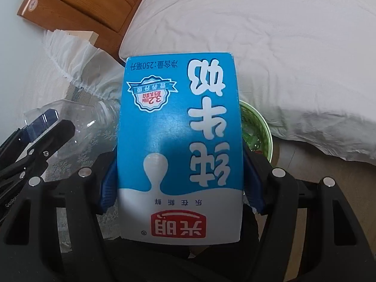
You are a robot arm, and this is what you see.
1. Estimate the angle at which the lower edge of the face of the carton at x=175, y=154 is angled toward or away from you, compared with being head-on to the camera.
toward me by 1°
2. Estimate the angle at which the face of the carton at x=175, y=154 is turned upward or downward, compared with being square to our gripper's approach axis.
upward by 35°
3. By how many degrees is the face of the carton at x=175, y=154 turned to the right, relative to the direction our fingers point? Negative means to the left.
-6
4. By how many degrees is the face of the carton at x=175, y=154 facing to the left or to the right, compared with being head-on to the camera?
to the left by 7°
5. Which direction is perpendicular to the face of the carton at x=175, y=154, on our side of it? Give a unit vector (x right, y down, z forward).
(-0.05, -0.08, -1.00)
